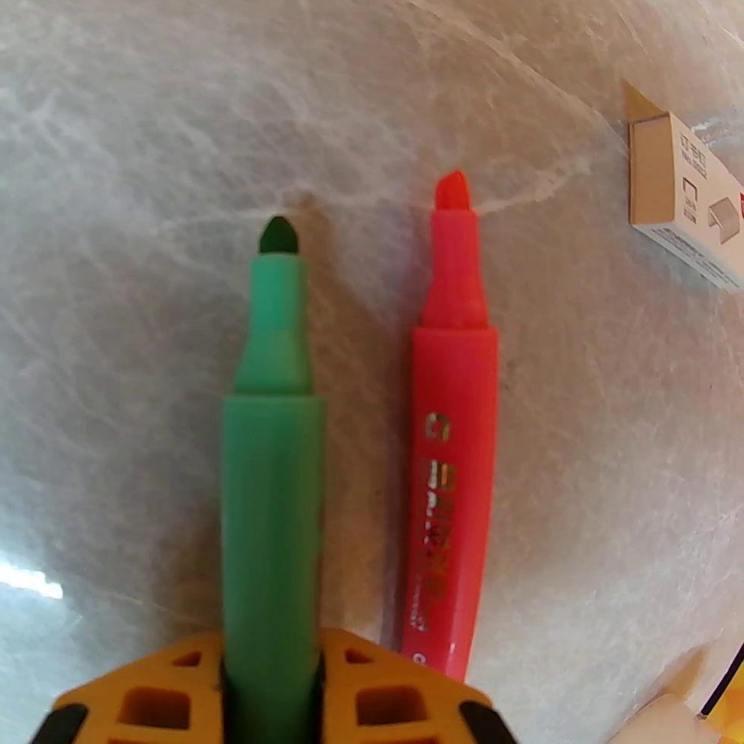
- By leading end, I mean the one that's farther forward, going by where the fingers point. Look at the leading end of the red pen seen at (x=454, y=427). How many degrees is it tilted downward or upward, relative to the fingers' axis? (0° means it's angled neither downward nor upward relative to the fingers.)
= up by 71°
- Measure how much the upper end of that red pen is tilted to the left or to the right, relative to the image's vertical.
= right by 2°
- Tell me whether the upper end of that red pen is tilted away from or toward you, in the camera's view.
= toward
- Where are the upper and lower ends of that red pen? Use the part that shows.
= (x=446, y=171) and (x=425, y=681)
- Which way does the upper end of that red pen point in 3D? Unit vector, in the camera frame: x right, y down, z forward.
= (-0.01, -0.99, -0.12)
